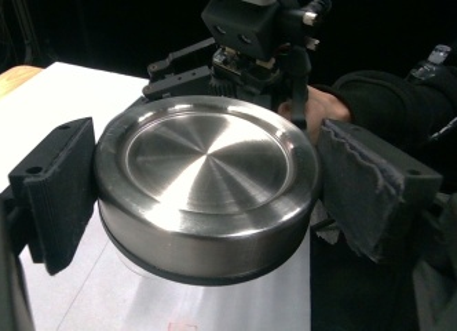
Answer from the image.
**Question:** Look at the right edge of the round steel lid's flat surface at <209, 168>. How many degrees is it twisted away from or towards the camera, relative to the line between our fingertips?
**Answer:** 0 degrees

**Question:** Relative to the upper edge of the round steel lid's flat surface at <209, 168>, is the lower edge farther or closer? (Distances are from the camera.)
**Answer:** closer

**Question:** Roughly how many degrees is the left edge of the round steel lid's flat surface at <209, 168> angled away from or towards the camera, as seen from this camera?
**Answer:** towards by 4 degrees

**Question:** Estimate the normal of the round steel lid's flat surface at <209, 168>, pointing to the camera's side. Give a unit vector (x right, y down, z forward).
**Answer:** (0.10, -0.71, -0.70)

